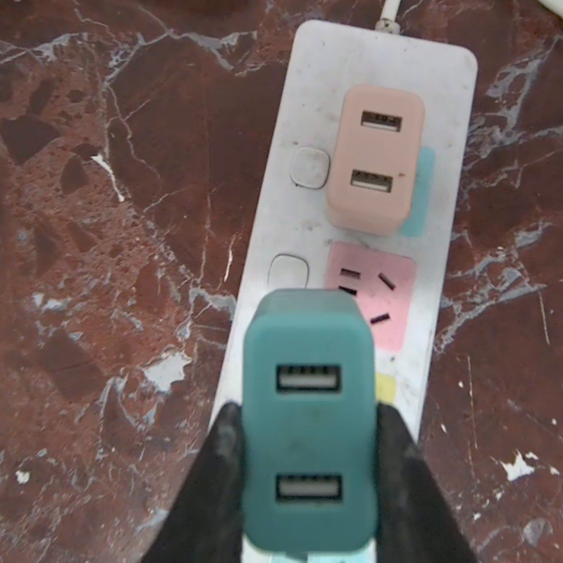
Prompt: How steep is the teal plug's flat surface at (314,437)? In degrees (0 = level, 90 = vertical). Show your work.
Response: Normal (right, down, forward): [-0.05, 0.08, -1.00]
Up: [-0.12, 0.07, -0.99]
Result: 4 degrees

